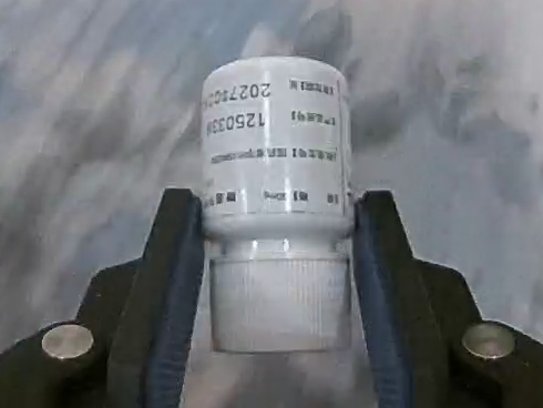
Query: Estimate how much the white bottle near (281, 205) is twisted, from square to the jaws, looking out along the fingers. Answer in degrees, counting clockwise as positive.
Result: -1
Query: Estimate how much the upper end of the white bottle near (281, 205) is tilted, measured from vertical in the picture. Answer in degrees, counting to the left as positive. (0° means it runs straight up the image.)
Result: 1
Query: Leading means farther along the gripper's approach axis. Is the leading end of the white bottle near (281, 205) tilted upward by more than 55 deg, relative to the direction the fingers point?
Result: yep
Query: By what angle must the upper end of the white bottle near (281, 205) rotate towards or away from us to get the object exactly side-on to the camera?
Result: turn it away from us by 7 deg
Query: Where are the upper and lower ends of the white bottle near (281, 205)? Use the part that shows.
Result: (278, 55) and (284, 354)
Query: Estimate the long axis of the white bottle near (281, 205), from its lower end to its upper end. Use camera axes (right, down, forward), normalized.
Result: [-0.02, -0.99, -0.12]
